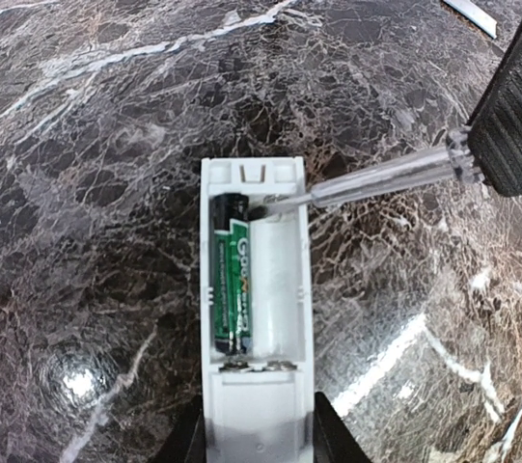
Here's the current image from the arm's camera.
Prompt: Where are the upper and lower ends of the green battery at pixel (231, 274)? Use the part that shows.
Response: (231, 194) and (233, 354)

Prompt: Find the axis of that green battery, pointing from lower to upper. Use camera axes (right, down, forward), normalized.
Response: x=-0.03, y=-0.98, z=0.18

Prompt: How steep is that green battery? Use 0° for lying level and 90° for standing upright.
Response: 4 degrees

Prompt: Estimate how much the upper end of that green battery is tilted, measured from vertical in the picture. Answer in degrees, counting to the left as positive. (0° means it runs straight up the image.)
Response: 1

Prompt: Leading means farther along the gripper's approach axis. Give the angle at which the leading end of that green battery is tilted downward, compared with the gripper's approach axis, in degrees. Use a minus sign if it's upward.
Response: -56

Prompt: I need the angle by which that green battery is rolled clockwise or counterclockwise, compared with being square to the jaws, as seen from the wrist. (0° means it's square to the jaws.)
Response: 0 degrees

